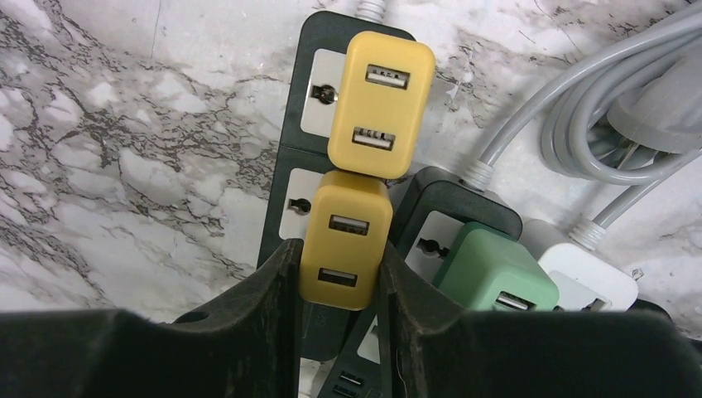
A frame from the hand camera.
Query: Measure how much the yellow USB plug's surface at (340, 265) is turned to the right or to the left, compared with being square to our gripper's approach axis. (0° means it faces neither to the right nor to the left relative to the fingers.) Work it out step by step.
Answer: Normal (right, down, forward): [-0.04, 0.31, -0.95]
Fingers: [0.00, -0.76, 0.65]
Result: left by 2 degrees
